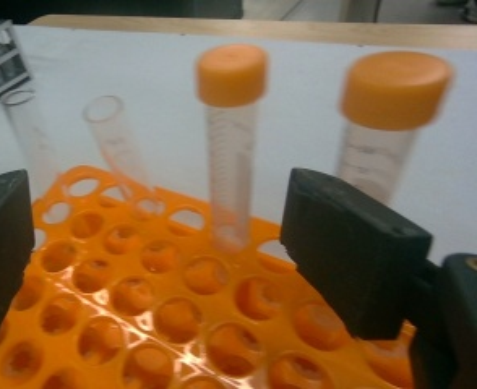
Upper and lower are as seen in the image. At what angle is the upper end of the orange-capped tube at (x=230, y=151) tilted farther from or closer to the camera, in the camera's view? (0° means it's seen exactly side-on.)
44 degrees closer

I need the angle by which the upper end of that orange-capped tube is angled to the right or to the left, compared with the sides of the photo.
0 degrees

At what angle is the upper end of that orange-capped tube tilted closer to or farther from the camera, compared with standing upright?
1 degree closer

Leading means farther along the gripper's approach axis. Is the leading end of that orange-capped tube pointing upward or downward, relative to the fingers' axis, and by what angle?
62 degrees down

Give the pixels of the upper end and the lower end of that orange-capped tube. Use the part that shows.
(x=231, y=45) and (x=229, y=252)

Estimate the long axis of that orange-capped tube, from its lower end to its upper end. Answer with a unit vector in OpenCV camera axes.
[0.02, -0.68, -0.73]

